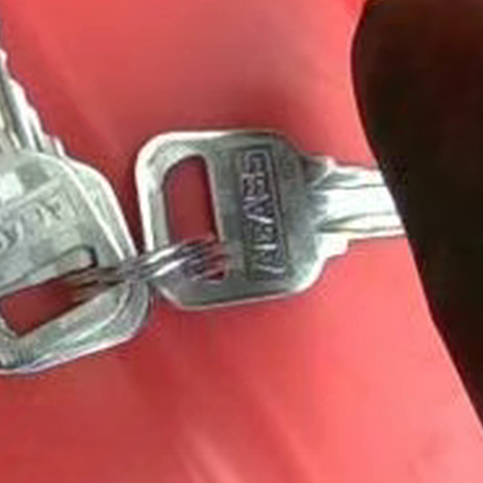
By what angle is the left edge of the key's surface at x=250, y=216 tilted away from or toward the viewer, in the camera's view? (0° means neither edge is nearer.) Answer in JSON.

{"direction": "toward", "degrees": 17}

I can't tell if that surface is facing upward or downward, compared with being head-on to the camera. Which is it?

Up.

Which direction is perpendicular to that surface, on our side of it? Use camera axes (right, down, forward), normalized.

[0.29, -0.13, -0.95]

